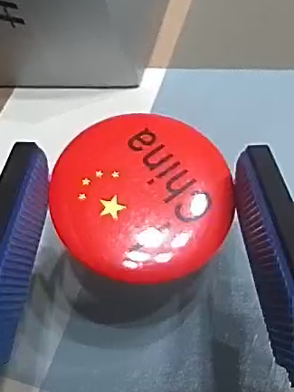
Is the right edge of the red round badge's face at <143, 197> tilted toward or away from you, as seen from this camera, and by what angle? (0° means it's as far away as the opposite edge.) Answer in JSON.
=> {"direction": "away", "degrees": 2}
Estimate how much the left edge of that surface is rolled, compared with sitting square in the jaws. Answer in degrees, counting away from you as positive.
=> -2
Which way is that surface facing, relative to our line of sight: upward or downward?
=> up
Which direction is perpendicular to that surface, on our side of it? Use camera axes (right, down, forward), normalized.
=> [0.04, -0.40, -0.92]
